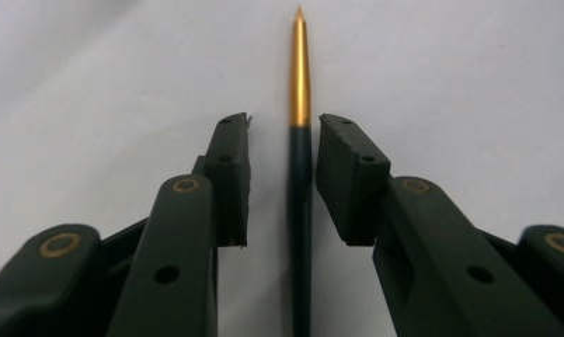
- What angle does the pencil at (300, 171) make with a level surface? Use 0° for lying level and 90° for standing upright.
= 1°
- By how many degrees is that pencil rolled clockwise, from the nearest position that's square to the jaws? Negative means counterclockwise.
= 0
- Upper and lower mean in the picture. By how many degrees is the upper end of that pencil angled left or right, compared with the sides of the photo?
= 0°
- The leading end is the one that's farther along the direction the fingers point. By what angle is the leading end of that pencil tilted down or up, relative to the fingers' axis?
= Up by 74°
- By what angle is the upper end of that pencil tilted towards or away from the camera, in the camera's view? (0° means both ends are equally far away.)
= Towards the camera by 2°
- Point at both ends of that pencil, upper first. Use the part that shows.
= (300, 7) and (300, 336)
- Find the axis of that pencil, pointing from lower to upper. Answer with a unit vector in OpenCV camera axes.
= x=0.00, y=-1.00, z=-0.02
